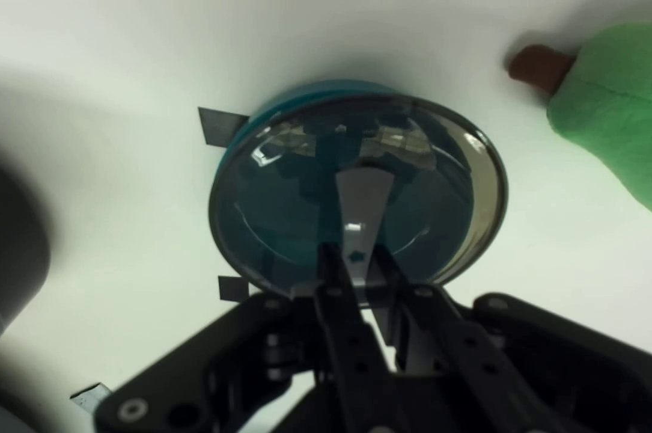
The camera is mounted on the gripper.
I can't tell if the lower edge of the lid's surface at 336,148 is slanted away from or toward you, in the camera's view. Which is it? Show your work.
Normal (right, down, forward): x=0.02, y=0.51, z=-0.86
Result: Away.

